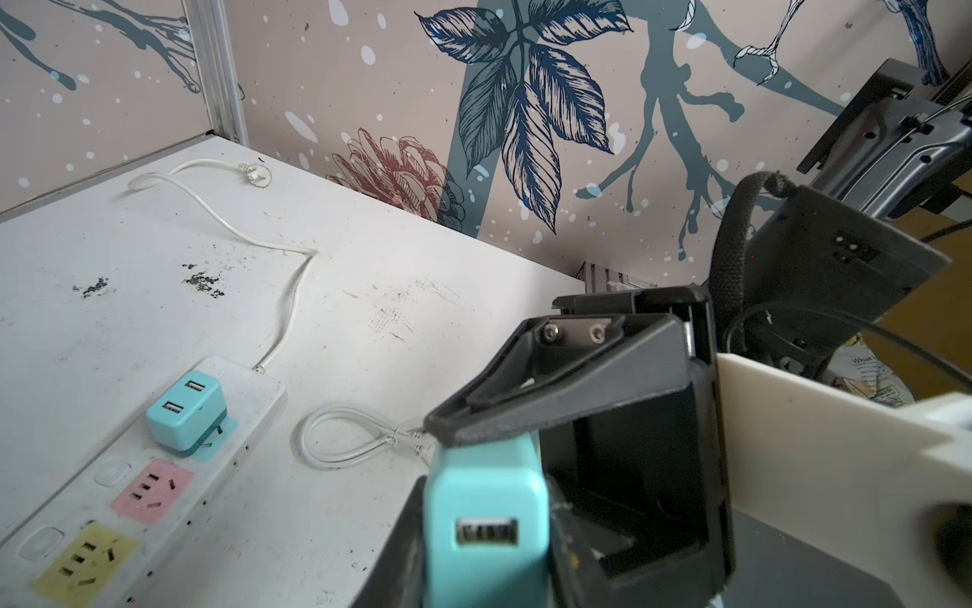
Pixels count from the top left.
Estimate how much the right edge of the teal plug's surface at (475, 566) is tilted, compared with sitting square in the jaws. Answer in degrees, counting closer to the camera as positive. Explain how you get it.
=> Normal (right, down, forward): [0.02, 0.03, -1.00]
Line between the fingertips: [1.00, 0.00, 0.02]
Result: 0
